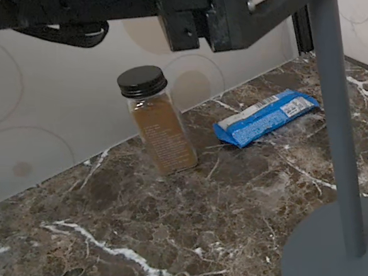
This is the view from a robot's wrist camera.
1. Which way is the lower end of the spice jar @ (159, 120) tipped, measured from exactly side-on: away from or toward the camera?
away from the camera
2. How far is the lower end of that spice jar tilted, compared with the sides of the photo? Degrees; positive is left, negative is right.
-22
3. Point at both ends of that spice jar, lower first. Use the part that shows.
(179, 171) and (137, 66)
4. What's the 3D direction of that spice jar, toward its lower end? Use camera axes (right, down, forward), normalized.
(0.28, 0.85, 0.44)
